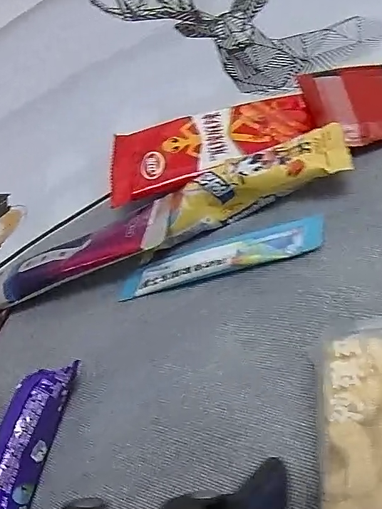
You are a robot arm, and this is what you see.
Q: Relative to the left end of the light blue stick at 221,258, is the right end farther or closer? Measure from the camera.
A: closer
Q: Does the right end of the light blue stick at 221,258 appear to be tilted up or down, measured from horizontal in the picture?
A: up
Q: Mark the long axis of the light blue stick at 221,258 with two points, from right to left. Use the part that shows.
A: 325,229 and 118,290
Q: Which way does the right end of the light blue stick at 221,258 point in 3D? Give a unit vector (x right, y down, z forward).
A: x=0.88, y=-0.26, z=-0.39
